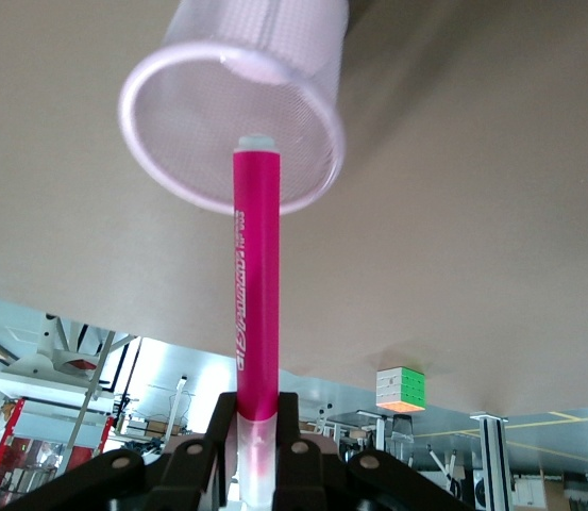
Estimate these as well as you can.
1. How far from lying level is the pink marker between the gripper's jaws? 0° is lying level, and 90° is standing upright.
48 degrees
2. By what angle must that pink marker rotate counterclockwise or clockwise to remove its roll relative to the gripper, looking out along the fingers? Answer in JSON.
{"turn": "counterclockwise", "degrees": 2}
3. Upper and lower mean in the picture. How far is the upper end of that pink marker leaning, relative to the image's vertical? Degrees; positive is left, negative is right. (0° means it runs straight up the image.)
0
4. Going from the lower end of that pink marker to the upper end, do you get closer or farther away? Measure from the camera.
Closer
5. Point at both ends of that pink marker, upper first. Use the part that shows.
column 257, row 135 and column 257, row 507
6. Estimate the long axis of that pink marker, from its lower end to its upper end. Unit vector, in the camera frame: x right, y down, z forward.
x=0.02, y=-0.97, z=-0.22
